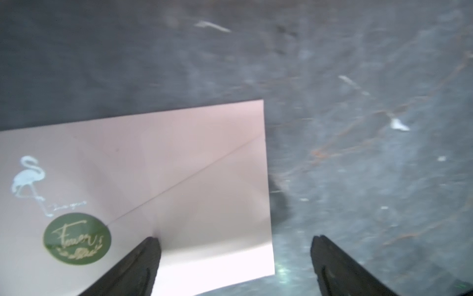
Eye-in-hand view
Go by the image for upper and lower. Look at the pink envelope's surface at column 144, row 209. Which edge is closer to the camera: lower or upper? the upper edge
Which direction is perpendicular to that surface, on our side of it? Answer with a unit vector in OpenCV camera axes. x=0.21, y=0.23, z=-0.95
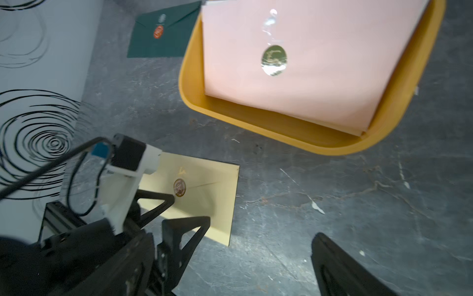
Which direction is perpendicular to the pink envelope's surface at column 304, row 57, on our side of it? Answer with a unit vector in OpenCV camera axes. x=-0.55, y=0.35, z=-0.75
